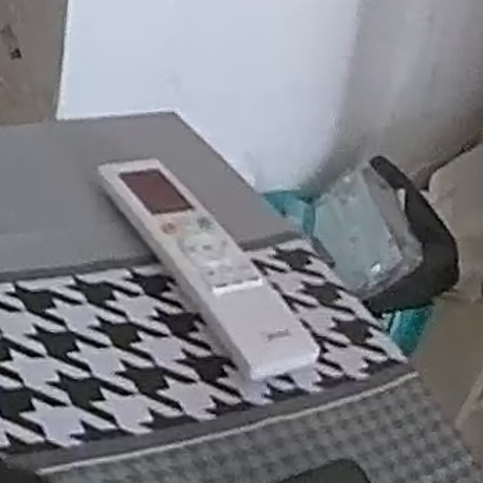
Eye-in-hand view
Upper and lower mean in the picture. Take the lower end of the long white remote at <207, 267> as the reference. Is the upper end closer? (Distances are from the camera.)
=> No
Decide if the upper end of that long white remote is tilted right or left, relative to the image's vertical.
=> Left
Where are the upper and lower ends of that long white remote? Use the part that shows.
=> <112, 153> and <294, 386>
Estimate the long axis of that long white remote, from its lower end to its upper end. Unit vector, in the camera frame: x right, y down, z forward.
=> (-0.55, -0.55, 0.63)
